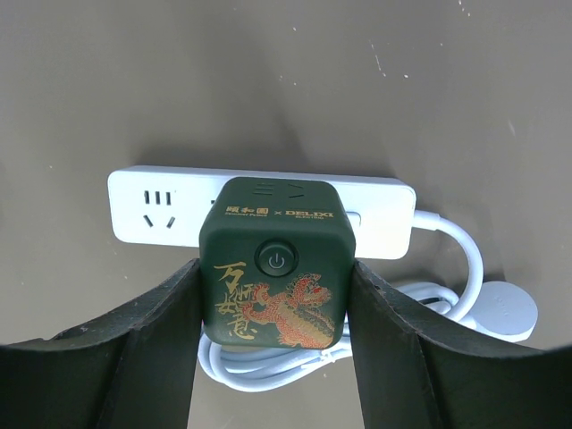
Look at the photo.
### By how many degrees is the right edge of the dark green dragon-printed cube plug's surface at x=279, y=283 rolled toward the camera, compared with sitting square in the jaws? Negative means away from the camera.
0

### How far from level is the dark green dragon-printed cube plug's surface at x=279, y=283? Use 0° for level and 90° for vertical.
5°

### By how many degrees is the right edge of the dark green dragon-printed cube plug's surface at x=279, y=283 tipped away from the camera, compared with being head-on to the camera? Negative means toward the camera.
0

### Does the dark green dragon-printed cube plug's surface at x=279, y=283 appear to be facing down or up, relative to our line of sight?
down

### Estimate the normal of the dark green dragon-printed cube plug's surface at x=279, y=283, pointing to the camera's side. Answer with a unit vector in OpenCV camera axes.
x=0.02, y=0.29, z=-0.96

